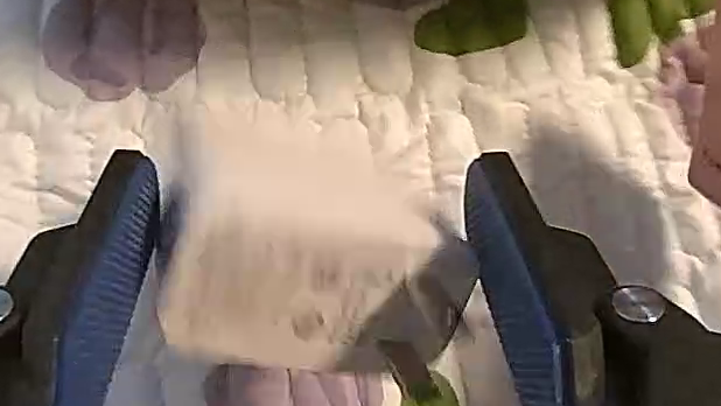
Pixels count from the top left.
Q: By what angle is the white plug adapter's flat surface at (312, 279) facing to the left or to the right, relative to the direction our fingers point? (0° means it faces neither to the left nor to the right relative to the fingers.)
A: Right by 5°
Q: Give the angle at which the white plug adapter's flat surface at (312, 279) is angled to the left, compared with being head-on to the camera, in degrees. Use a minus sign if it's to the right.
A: -6
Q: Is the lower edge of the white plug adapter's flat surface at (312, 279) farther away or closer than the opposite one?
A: Farther away
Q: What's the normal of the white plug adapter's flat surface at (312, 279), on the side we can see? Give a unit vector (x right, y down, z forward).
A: x=0.16, y=0.18, z=-0.97
